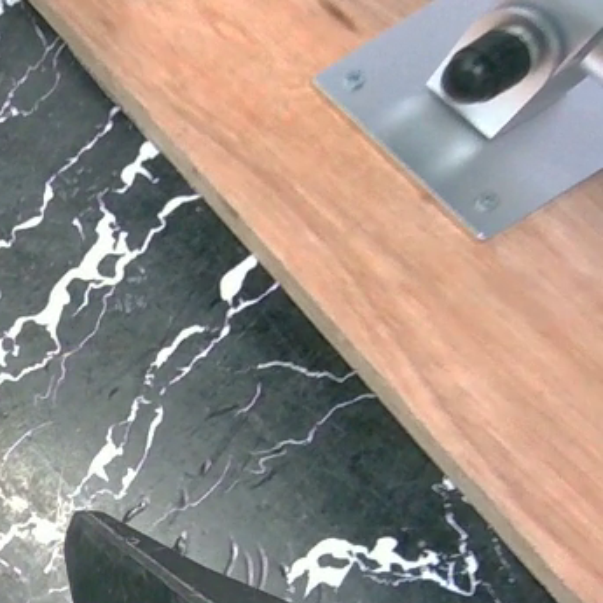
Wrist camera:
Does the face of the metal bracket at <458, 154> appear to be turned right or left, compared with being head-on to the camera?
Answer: right
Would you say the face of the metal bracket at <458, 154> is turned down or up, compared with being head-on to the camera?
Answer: up
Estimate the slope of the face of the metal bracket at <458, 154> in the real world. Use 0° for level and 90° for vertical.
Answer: 1 degree
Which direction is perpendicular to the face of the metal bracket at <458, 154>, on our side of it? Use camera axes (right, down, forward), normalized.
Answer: [0.26, -0.41, -0.87]
